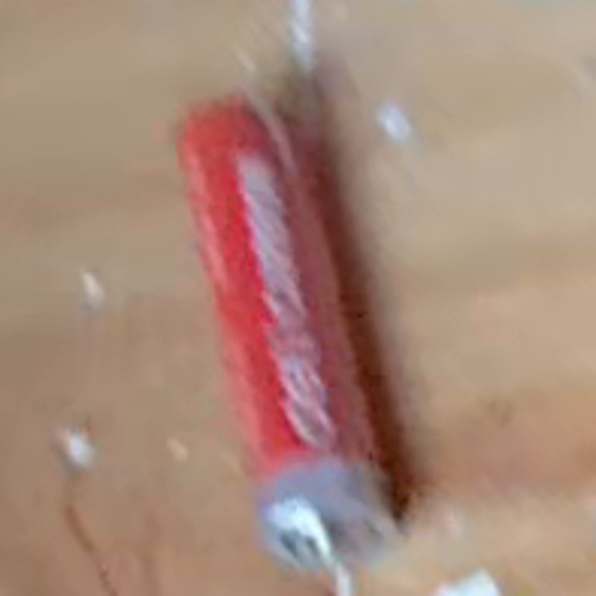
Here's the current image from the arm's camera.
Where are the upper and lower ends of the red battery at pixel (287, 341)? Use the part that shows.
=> (228, 100) and (342, 567)
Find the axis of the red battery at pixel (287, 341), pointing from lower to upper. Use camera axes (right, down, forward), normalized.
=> (-0.16, -0.86, 0.49)
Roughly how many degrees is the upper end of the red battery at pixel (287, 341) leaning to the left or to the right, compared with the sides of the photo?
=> Left by 14°
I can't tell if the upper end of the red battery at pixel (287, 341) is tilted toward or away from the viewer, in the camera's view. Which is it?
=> Away
